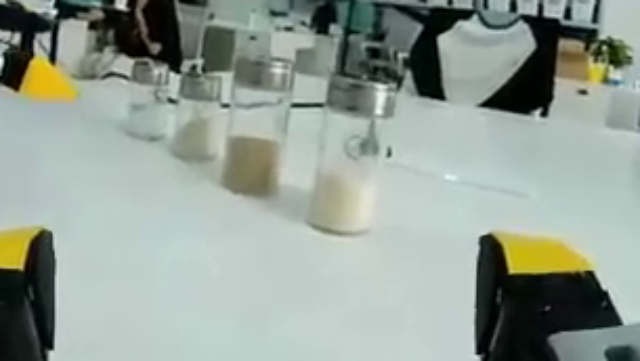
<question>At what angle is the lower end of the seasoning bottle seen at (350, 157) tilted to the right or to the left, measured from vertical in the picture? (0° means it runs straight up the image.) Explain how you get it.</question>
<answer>Ends: lower (339, 234); upper (359, 79)
Result: Left by 8 deg</answer>
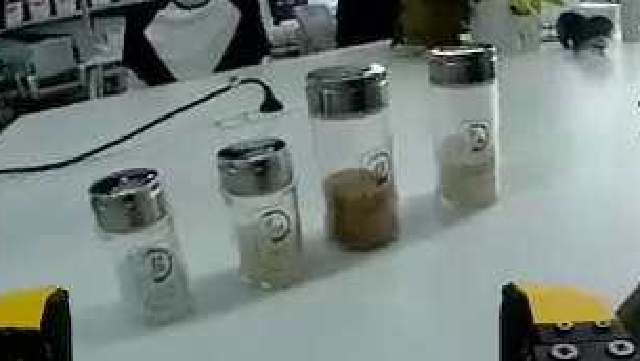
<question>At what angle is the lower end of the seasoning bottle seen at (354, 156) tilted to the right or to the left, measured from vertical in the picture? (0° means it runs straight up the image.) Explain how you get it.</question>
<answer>Ends: lower (361, 248); upper (346, 65)
Result: Right by 5 deg</answer>
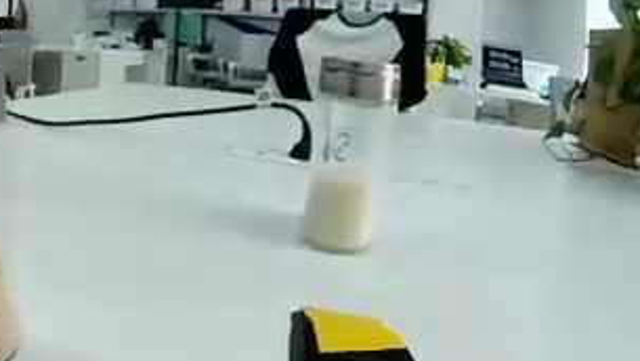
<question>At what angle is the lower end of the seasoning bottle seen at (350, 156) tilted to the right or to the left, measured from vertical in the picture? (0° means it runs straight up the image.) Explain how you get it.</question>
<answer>Ends: lower (333, 251); upper (360, 60)
Result: Left by 8 deg</answer>
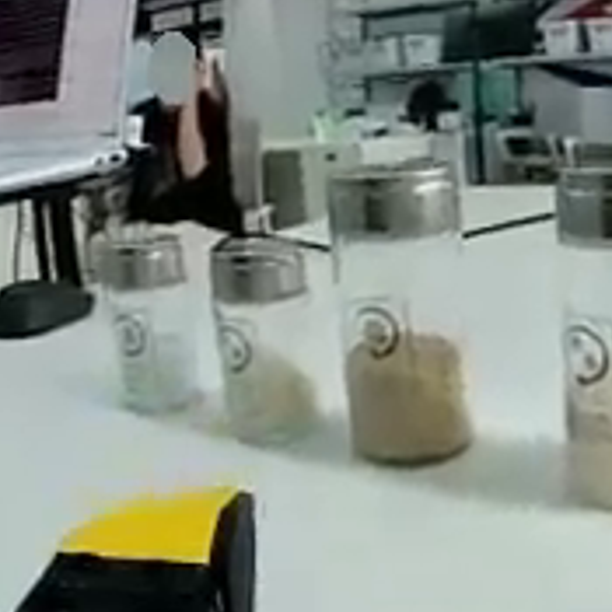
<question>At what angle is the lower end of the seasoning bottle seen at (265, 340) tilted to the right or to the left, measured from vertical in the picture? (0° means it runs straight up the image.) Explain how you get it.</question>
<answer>Ends: lower (274, 443); upper (260, 238)
Result: Right by 4 deg</answer>
